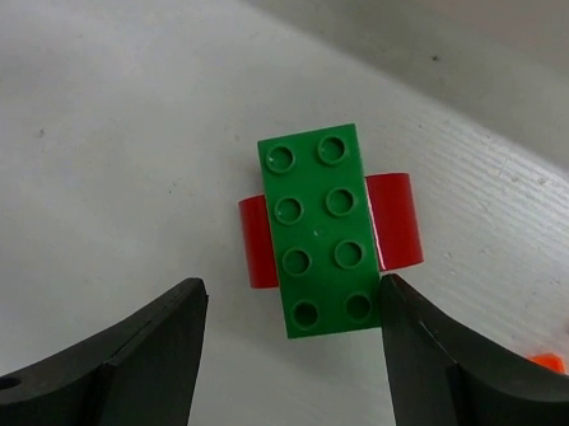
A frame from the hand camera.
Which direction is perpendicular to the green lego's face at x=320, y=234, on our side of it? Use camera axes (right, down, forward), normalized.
x=-0.17, y=-0.05, z=-0.98
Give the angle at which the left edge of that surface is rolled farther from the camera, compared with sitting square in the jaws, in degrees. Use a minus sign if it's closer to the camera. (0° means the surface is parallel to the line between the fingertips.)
7
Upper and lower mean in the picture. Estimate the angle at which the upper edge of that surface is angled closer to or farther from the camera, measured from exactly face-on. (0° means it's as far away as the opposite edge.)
0 deg
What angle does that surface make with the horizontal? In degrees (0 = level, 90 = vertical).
1 deg
